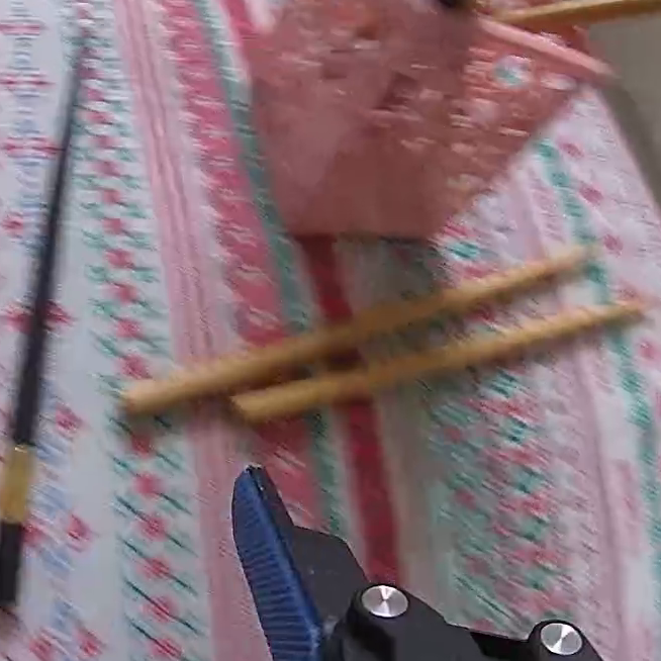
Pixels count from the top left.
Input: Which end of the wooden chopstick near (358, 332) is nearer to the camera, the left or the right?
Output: left
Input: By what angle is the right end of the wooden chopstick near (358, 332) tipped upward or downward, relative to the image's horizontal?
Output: up by 18 deg
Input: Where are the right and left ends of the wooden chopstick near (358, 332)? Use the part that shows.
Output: (587, 252) and (120, 404)
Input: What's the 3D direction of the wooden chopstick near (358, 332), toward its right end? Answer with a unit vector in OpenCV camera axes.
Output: x=0.79, y=-0.24, z=0.57
